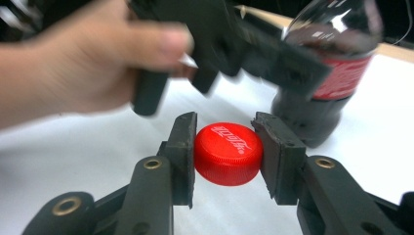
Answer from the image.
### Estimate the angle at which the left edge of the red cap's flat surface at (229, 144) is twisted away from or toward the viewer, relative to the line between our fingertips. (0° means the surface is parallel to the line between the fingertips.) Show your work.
Normal (right, down, forward): x=0.04, y=-0.84, z=-0.55
Line between the fingertips: x=1.00, y=0.01, z=0.01
Result: 2° toward the viewer

